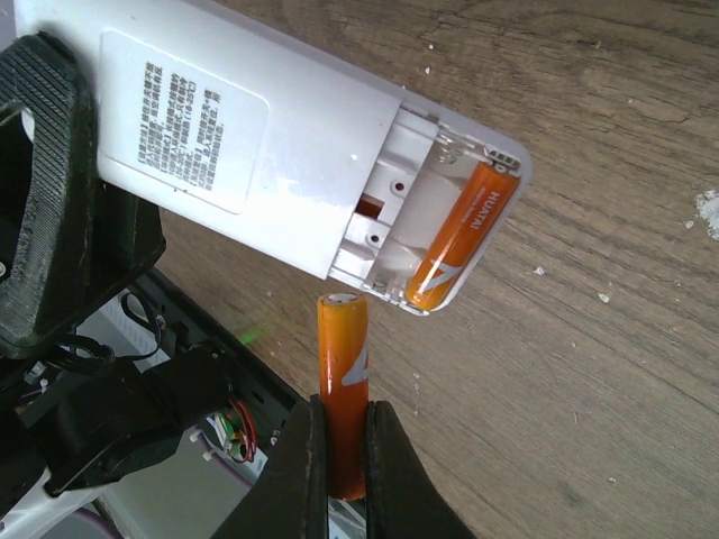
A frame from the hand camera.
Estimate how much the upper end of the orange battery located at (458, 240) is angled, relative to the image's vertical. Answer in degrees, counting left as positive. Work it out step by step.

Ends: upper (501, 170); lower (417, 306)
Result: -32

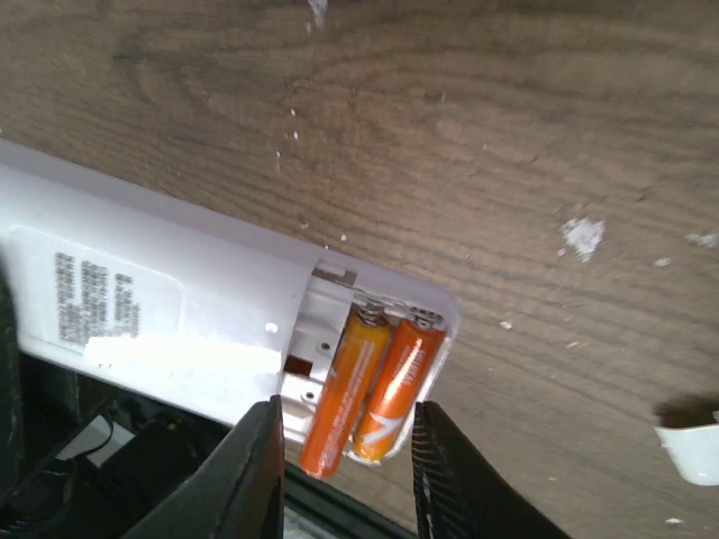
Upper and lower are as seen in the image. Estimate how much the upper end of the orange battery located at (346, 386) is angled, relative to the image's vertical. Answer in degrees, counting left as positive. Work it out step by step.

Ends: upper (377, 305); lower (312, 476)
Result: -21

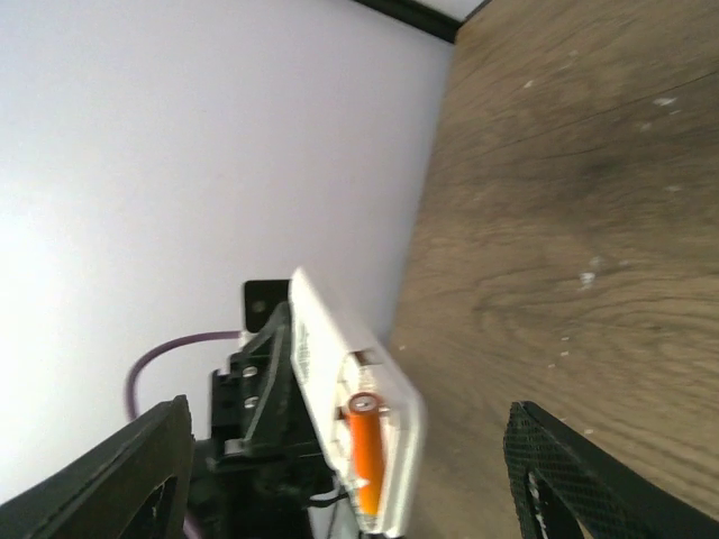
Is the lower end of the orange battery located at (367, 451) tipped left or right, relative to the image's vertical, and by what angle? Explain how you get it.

Ends: lower (372, 516); upper (363, 392)
Result: right by 4°

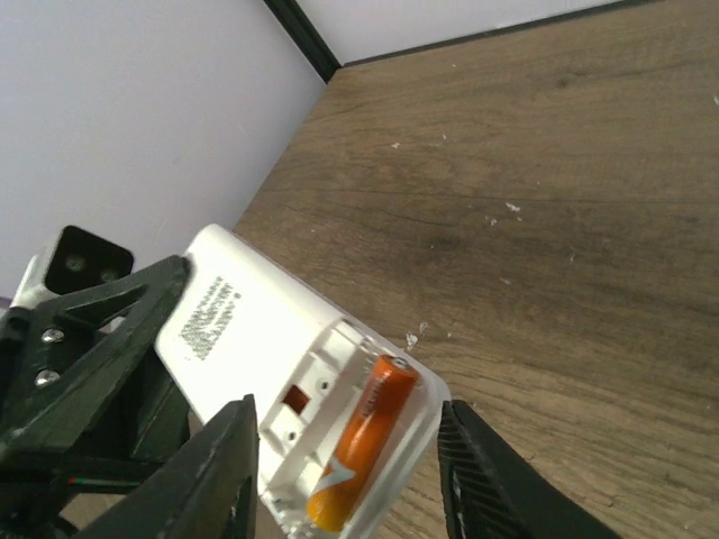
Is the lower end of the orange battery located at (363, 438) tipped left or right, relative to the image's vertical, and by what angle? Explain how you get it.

Ends: lower (321, 529); upper (400, 358)
Result: left by 25°

